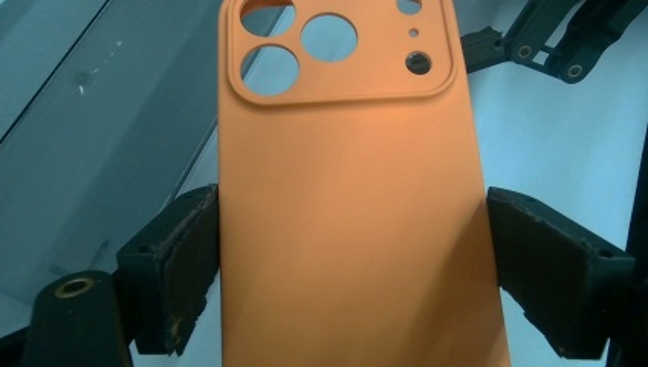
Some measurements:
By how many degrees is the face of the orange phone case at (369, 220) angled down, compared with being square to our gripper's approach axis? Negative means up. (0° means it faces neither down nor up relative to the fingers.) -27
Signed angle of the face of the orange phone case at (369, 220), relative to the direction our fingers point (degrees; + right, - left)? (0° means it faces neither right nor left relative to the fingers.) 1
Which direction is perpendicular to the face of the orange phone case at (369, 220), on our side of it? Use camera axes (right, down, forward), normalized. x=0.02, y=-0.16, z=-0.99
